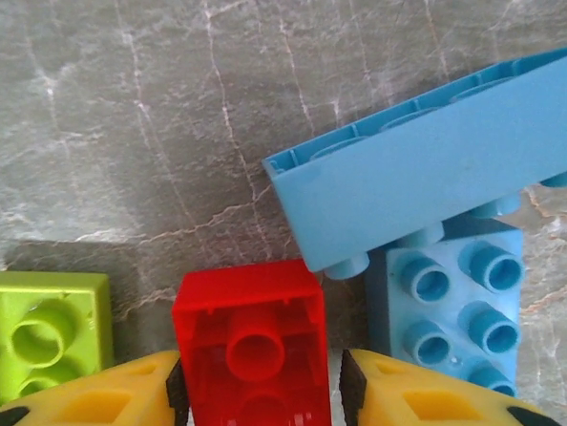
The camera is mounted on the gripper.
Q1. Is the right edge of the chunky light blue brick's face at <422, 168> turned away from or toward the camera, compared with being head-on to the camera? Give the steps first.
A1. Normal (right, down, forward): (0.12, 0.25, -0.96)
Result: Away

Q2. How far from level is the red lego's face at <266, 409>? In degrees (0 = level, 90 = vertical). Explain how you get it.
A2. Normal (right, down, forward): (0.05, 0.03, -1.00)
Up: (0.11, 0.23, -0.97)
Result: 12 degrees

